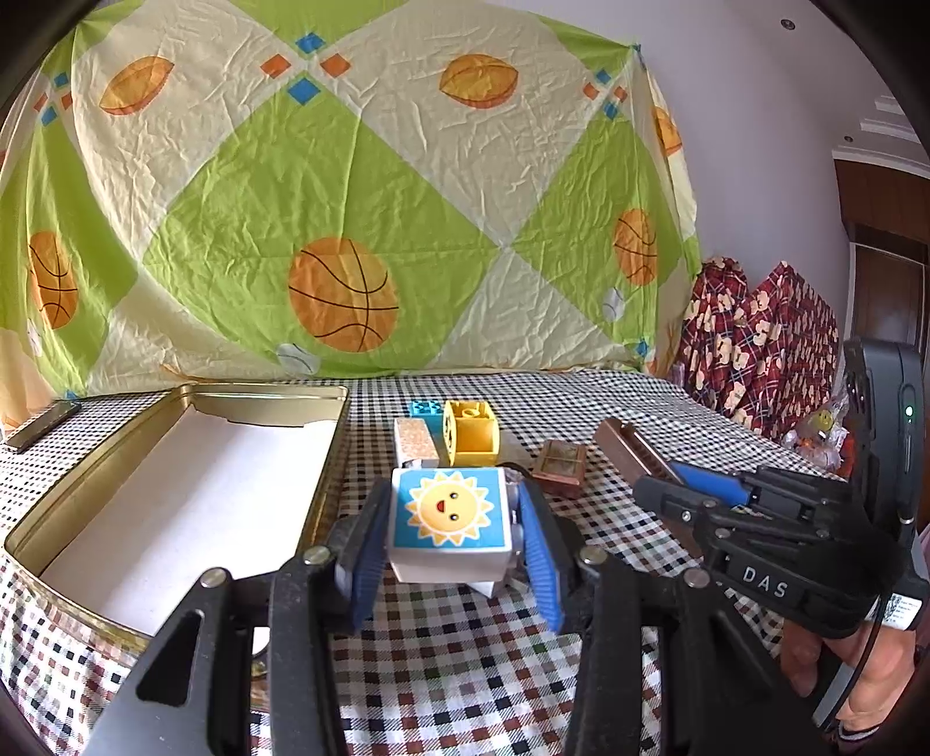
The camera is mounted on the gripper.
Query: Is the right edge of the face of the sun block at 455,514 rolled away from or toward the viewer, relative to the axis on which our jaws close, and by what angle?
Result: Toward by 2°.
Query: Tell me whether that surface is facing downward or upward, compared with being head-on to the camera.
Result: Up.
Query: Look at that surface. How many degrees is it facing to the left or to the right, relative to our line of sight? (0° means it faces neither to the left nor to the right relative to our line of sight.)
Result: Left by 2°.
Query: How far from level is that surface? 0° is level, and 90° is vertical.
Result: 29°.
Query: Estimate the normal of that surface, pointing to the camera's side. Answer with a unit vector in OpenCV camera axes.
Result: [-0.01, -0.70, -0.71]
